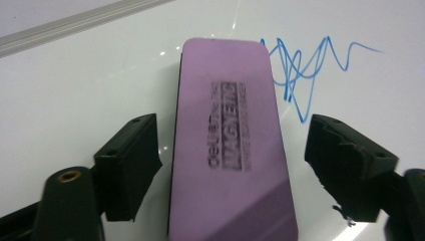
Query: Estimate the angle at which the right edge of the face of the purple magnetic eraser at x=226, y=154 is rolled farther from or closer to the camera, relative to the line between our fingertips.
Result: farther from the camera by 5 degrees
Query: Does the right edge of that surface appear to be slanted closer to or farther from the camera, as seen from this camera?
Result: farther from the camera
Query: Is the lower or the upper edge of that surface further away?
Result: the upper edge
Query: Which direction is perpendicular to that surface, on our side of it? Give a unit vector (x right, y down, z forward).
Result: [0.10, -0.47, -0.88]
